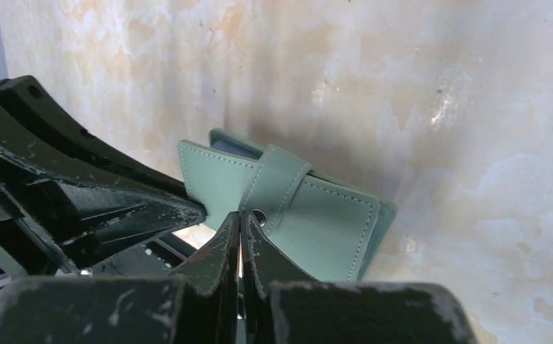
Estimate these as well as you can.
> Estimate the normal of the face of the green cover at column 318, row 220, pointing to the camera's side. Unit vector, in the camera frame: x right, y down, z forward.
[-0.34, 0.32, -0.88]
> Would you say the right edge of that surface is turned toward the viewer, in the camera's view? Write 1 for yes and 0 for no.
1
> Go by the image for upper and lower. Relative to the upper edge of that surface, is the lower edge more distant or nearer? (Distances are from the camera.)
more distant
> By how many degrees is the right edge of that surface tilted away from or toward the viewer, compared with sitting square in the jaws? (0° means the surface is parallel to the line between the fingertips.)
toward the viewer by 25°
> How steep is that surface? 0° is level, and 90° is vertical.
17°
